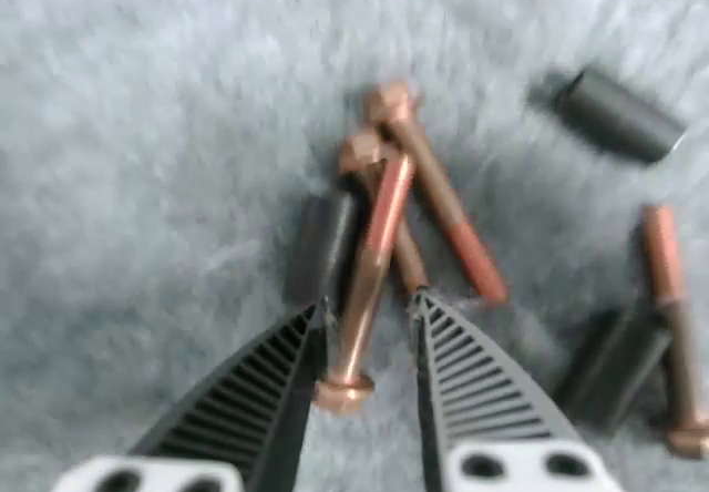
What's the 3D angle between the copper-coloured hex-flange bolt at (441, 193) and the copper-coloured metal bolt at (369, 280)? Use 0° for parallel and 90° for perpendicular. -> 42 deg
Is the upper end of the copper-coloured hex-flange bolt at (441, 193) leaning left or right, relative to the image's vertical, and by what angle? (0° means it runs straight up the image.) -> left by 28 deg
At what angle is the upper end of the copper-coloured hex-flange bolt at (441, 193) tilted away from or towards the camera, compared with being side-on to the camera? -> towards by 1 deg
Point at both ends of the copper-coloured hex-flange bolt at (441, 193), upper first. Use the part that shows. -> (383, 83) and (499, 303)
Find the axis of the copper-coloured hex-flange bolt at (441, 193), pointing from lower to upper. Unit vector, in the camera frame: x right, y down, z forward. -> (-0.47, -0.88, -0.02)
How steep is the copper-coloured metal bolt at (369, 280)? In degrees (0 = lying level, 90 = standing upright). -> 4 deg
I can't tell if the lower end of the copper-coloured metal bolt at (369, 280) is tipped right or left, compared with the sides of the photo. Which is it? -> left
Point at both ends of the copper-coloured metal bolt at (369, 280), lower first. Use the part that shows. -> (337, 412) and (400, 153)
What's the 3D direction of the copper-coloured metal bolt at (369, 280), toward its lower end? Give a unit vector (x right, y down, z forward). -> (-0.24, 0.97, -0.01)
